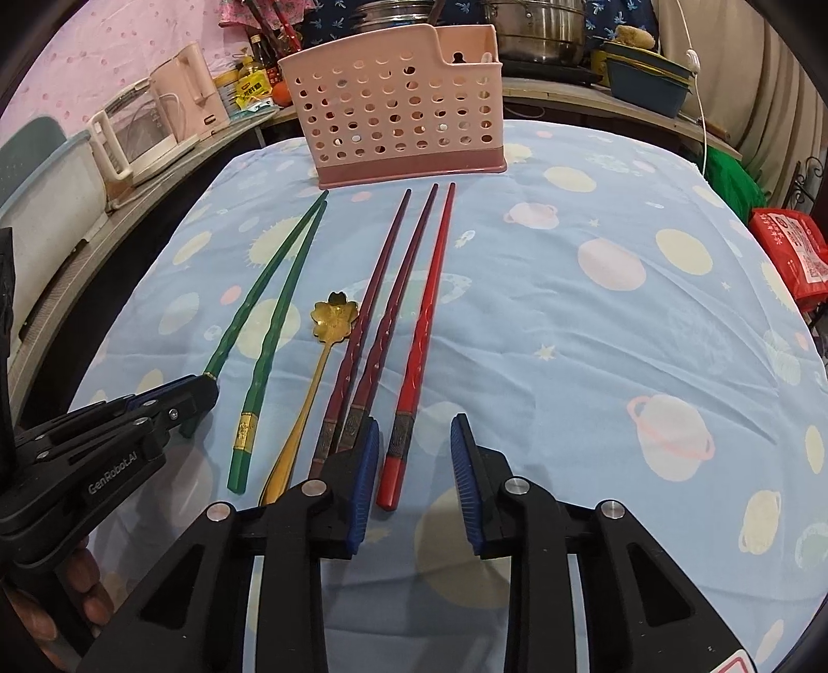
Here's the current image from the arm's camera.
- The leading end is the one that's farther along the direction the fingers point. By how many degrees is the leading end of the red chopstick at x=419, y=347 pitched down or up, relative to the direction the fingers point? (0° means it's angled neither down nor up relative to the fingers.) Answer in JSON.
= {"direction": "up", "degrees": 41}
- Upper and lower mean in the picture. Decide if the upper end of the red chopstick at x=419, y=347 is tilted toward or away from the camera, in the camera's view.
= away
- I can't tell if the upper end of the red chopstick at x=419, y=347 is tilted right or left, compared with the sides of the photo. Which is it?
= right
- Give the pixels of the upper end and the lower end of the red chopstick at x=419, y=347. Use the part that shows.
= x=452, y=183 and x=385, y=511
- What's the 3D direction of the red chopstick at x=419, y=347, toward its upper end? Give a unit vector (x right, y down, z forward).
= x=0.18, y=-0.79, z=0.58
